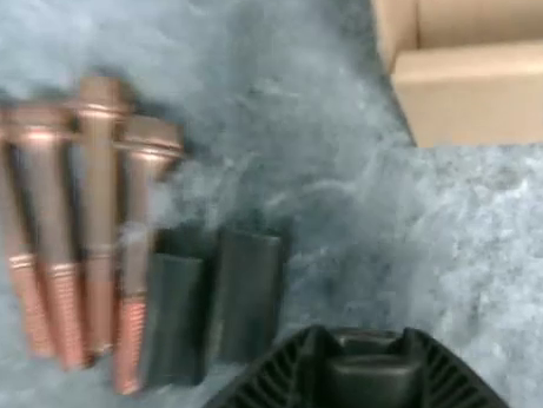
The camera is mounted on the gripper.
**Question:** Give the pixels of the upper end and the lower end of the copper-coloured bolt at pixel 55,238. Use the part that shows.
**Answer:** 37,104 and 74,369

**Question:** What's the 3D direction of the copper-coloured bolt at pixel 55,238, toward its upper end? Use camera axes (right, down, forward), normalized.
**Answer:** x=-0.11, y=-0.99, z=0.04

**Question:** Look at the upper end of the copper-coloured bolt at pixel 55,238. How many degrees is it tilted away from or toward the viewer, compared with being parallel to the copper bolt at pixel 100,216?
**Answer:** 6 degrees away

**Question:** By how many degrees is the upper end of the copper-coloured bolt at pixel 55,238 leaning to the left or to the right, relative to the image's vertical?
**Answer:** 8 degrees left

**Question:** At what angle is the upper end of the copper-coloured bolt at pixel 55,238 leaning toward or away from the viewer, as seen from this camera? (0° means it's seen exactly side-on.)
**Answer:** 1 degree away

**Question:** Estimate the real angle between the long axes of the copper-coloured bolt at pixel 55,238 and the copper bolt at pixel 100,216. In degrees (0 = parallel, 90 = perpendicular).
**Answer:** 9 degrees

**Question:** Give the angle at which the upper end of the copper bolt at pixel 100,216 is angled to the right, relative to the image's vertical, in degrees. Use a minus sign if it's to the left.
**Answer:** 0

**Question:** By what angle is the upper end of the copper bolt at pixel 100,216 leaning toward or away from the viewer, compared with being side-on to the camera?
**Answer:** 3 degrees toward

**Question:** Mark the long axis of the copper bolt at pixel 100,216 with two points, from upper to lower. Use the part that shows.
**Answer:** 99,76 and 100,353

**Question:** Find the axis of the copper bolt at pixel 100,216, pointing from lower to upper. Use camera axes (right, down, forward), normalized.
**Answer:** x=0.03, y=-1.00, z=-0.02

